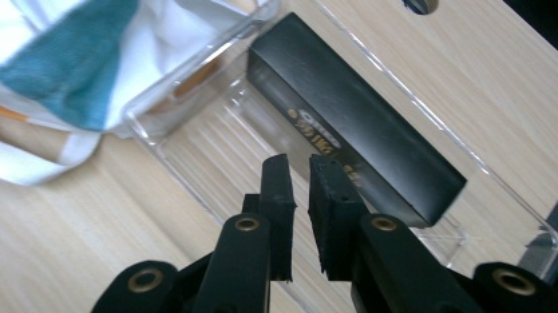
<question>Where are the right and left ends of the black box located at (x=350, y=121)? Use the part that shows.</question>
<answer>(x=445, y=215) and (x=261, y=33)</answer>
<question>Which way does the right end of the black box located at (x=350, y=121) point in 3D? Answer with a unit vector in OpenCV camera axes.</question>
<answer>[0.70, 0.71, -0.04]</answer>
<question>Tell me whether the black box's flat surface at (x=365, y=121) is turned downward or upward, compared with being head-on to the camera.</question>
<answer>Upward</answer>
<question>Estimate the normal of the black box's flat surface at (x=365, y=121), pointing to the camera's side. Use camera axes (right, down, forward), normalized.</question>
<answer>[0.15, -0.19, -0.97]</answer>
